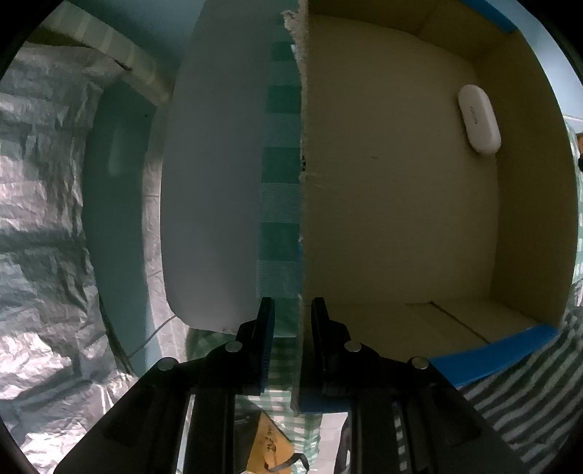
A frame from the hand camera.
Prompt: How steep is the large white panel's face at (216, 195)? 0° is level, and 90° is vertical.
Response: 0°

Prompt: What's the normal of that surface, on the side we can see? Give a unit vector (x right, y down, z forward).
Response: [-0.03, 0.08, -1.00]

